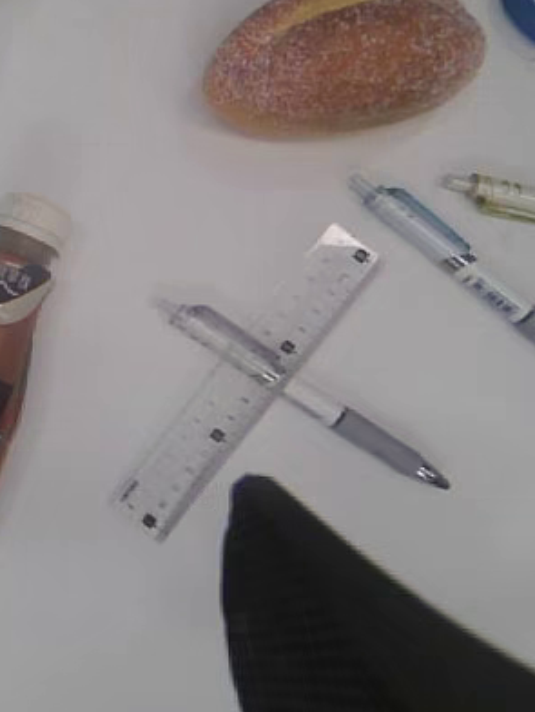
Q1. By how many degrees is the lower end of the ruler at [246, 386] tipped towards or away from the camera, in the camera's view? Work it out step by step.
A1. Ends: lower [136, 525]; upper [362, 241]
Axis, upper to lower (right, down, forward): x=-0.60, y=0.79, z=-0.10
Result: 3 degrees towards.

